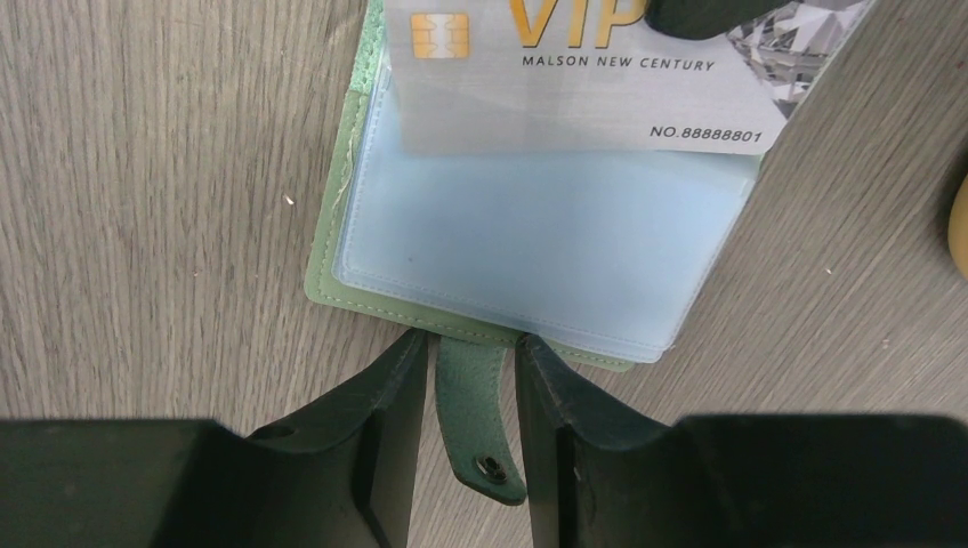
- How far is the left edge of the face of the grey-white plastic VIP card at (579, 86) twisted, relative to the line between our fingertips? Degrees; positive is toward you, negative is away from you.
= 2
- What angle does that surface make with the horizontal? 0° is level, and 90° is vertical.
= 9 degrees.
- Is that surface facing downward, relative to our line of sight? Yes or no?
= Yes.
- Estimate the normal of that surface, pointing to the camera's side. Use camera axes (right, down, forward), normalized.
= [0.04, 0.63, -0.78]
